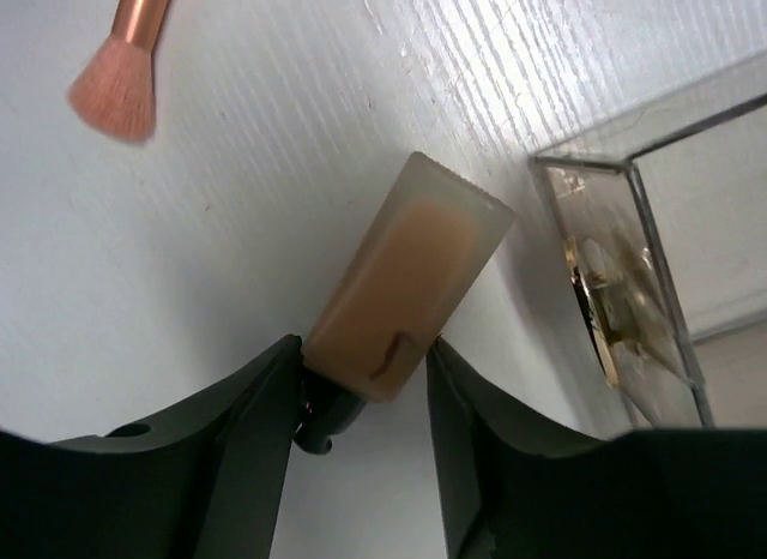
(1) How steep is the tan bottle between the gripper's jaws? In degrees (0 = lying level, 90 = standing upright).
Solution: 4 degrees
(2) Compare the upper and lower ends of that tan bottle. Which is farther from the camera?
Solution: lower
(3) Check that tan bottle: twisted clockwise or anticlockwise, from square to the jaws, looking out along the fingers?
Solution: clockwise
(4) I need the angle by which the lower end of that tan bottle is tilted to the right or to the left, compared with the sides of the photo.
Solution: 31 degrees left
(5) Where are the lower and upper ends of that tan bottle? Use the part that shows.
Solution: column 341, row 387 and column 464, row 179
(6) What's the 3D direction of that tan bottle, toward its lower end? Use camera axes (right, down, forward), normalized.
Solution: (-0.49, 0.85, 0.21)
